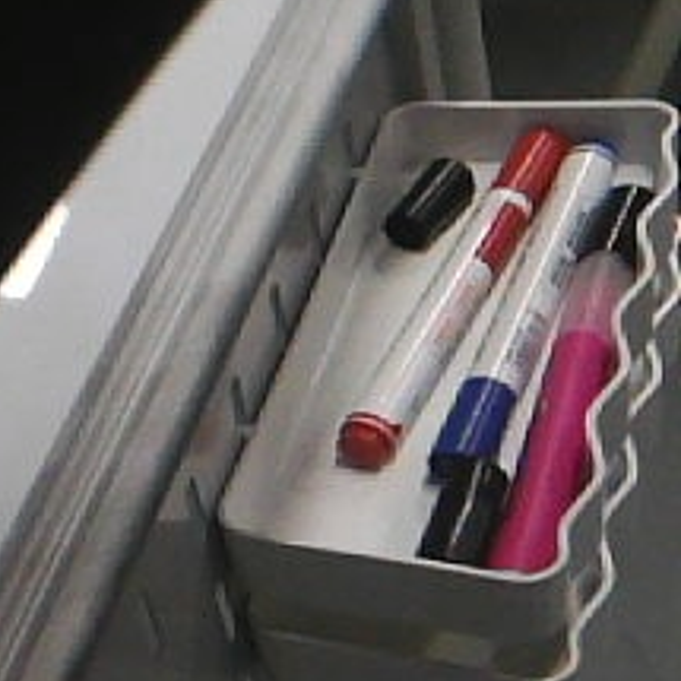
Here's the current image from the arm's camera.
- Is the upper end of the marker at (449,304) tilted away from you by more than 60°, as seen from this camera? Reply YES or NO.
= NO
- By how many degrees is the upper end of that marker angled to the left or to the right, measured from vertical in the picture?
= 31° right.
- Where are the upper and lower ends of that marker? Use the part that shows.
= (552,130) and (353,467)
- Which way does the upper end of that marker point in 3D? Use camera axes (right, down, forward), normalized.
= [0.37, -0.64, 0.67]
